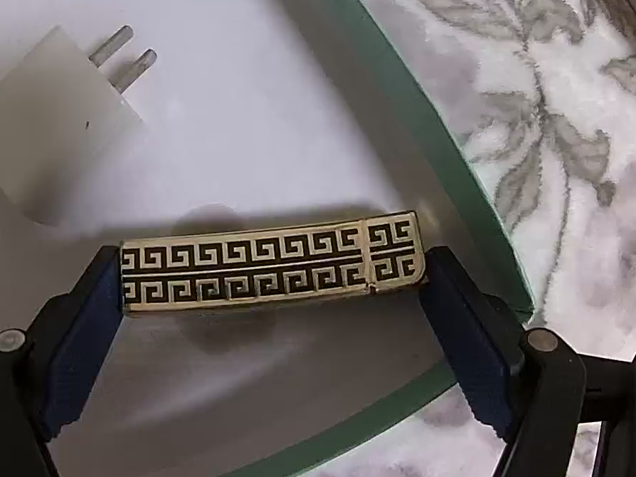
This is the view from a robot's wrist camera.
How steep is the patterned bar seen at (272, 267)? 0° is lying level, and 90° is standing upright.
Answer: 1 degree
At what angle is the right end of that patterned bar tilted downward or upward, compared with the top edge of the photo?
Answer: upward by 6 degrees
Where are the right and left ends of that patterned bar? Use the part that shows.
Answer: (424, 245) and (118, 279)
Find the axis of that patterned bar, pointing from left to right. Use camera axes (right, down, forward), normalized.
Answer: x=0.99, y=-0.12, z=0.10
